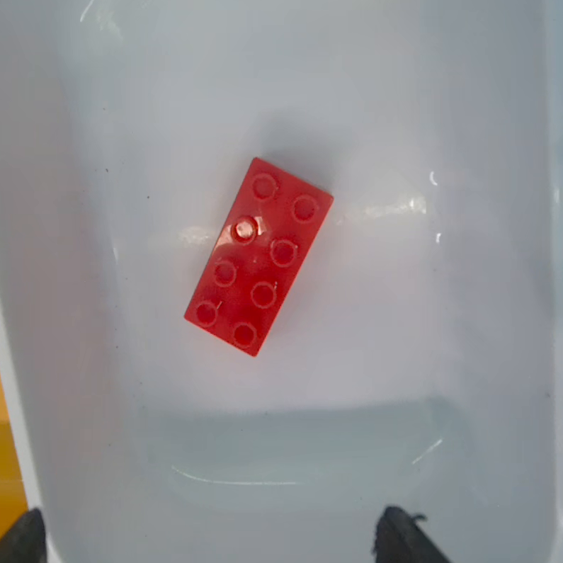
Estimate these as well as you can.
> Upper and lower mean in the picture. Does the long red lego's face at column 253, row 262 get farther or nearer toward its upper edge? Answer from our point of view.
nearer
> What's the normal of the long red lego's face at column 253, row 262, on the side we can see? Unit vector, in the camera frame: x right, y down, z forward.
[0.00, 0.24, -0.97]
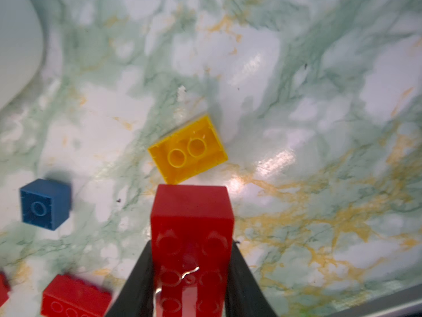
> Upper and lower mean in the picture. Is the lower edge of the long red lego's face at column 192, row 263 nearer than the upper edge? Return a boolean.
false
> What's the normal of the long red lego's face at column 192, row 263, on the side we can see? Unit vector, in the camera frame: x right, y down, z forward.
[0.09, 0.34, -0.94]
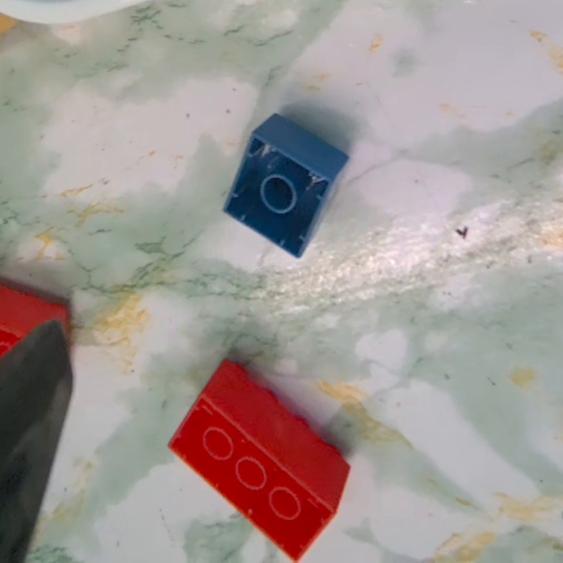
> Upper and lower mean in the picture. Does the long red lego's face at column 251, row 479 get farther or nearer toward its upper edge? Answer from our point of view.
nearer
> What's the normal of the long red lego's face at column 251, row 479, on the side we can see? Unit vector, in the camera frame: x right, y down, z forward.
[-0.33, 0.44, -0.83]
